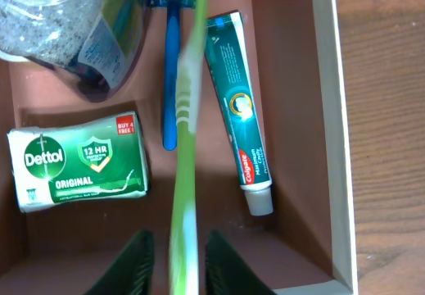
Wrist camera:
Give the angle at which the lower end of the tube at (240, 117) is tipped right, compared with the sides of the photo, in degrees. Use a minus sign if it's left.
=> 14
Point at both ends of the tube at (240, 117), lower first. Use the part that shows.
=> (264, 215) and (215, 16)
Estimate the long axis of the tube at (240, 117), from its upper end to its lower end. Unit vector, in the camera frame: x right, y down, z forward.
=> x=0.23, y=0.97, z=-0.02
